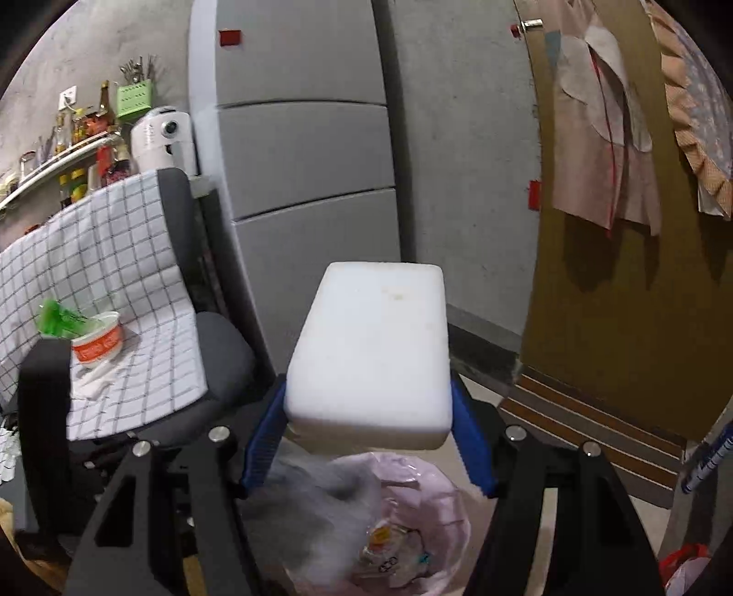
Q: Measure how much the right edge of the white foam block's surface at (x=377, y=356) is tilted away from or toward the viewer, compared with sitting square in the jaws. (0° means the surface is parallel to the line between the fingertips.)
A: 2 deg toward the viewer
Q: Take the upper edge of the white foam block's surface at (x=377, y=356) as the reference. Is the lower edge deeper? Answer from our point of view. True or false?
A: false
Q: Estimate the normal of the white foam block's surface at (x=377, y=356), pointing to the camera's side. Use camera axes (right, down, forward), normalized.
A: (-0.02, -0.75, -0.67)
